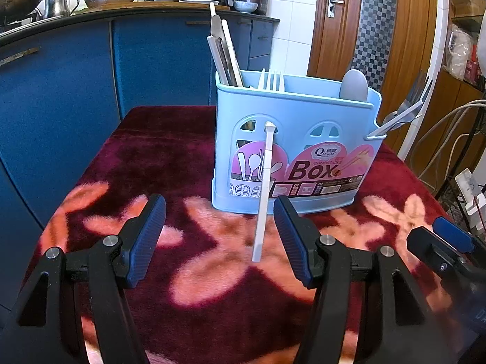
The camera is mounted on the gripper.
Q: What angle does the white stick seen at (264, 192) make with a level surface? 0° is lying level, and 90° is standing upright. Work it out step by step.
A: Ends: lower (255, 262); upper (270, 121)
Axis, upper to lower (right, down, forward): [-0.11, 0.98, -0.14]
Up: [0.12, -0.76, -0.64]
Result: 42 deg
